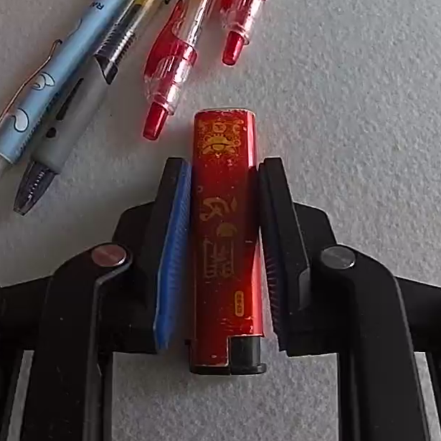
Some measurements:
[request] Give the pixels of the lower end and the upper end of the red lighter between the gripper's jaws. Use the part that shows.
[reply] (230, 375) and (222, 109)
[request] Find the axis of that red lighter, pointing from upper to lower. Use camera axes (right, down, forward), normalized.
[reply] [0.02, 0.98, -0.18]
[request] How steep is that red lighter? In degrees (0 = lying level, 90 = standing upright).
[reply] 1 deg
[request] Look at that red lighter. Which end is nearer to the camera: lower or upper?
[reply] the lower end
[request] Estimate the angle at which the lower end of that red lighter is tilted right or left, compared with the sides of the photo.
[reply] 2 deg right
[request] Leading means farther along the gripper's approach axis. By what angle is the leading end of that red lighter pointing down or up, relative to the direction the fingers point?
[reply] 44 deg up
